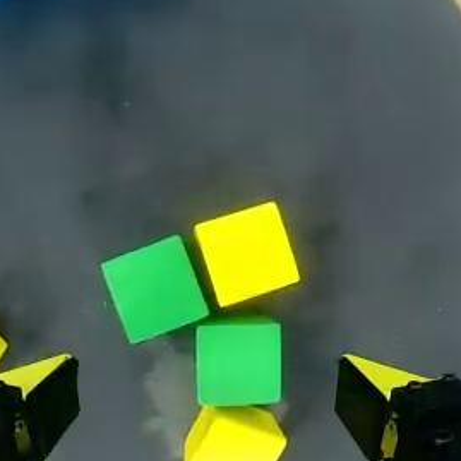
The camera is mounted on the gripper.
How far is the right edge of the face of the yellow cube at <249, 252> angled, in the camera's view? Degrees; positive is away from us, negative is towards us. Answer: 8
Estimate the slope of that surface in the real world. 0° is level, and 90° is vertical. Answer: 2°
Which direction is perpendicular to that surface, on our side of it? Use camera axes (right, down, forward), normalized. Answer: (0.09, -0.08, -0.99)
